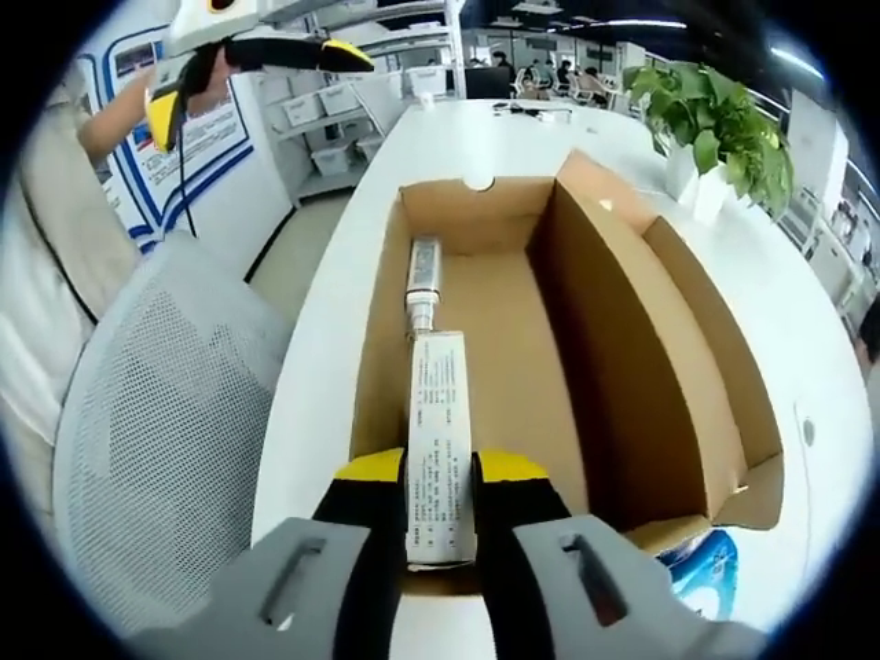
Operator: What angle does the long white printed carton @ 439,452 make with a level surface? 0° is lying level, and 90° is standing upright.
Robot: 8°
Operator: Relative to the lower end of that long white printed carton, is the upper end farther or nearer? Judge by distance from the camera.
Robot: farther
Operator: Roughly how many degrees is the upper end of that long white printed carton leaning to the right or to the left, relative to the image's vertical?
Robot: right by 1°
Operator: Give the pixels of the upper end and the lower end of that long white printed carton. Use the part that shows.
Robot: 441,332 and 437,570
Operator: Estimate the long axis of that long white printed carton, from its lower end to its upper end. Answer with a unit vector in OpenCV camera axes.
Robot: [0.01, -0.71, 0.71]
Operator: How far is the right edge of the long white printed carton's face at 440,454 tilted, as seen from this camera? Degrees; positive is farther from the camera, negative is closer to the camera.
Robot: -2
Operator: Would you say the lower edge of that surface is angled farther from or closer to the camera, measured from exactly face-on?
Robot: closer
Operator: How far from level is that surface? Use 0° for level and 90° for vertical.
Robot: 9°
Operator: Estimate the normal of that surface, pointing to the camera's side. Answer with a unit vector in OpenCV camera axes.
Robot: [-0.03, -0.71, -0.71]
